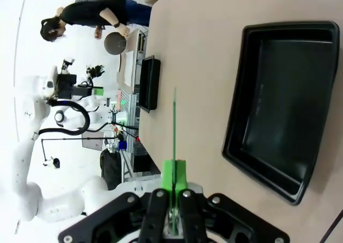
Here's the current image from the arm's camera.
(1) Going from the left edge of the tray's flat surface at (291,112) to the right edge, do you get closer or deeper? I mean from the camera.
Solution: closer
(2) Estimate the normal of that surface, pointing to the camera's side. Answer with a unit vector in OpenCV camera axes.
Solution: x=-0.91, y=-0.01, z=-0.42
